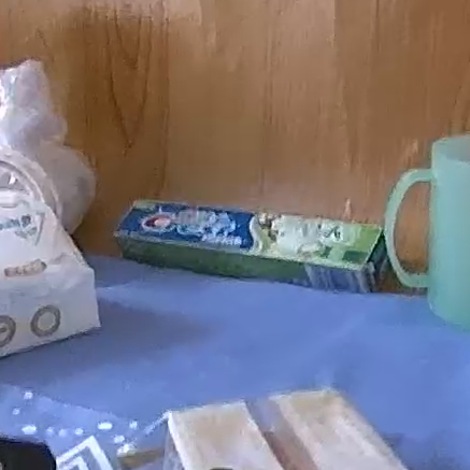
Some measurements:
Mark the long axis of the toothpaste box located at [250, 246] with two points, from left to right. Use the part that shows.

[116, 227] and [385, 265]

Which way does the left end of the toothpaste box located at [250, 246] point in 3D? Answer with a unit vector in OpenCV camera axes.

(-0.85, -0.12, 0.51)

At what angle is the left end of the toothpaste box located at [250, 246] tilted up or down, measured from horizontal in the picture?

Up by 8 degrees.

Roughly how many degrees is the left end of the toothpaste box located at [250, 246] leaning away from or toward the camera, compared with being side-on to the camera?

Away from the camera by 30 degrees.

